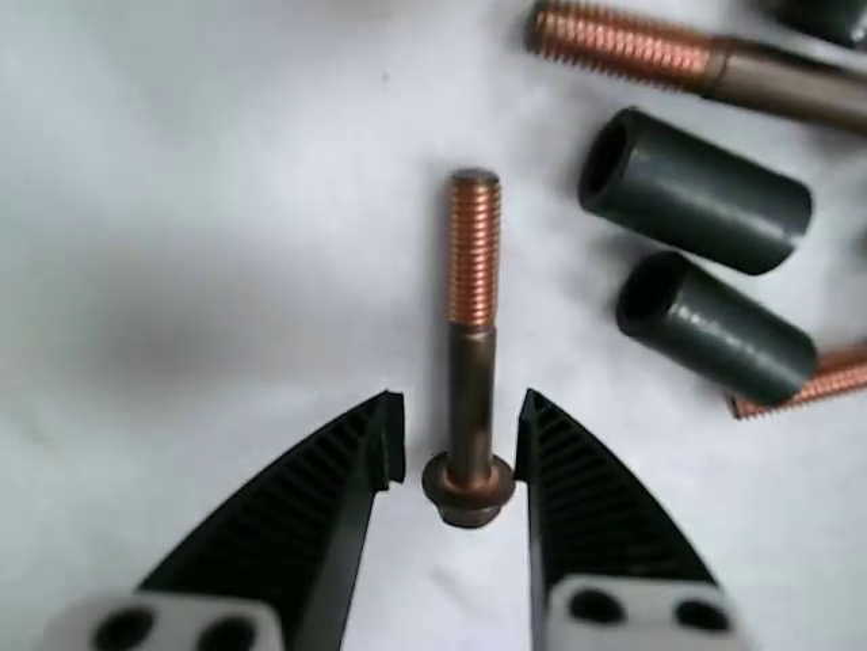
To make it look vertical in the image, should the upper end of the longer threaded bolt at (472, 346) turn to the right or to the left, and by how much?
Turn it left by 1 degree

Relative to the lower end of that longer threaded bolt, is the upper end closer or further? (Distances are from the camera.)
Closer

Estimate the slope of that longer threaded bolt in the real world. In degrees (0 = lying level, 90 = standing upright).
3 degrees

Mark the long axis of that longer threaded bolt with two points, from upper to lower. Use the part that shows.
(476, 170) and (468, 527)

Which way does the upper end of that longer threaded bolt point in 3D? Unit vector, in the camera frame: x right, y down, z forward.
x=-0.01, y=-0.90, z=-0.44

